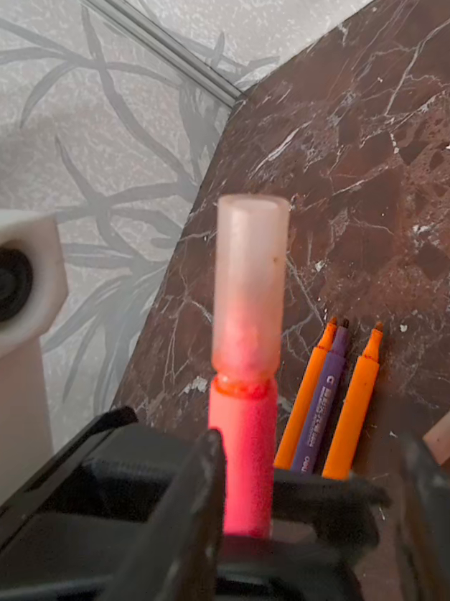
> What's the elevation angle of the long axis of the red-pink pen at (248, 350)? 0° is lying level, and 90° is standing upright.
31°
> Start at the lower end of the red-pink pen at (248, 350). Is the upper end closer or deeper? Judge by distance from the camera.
closer
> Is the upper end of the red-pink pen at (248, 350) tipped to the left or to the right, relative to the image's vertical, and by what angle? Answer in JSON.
{"direction": "right", "degrees": 1}
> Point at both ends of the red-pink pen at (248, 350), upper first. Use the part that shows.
(251, 195) and (244, 538)
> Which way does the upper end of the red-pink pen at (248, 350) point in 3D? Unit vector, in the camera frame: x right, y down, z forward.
x=0.00, y=-0.95, z=-0.30
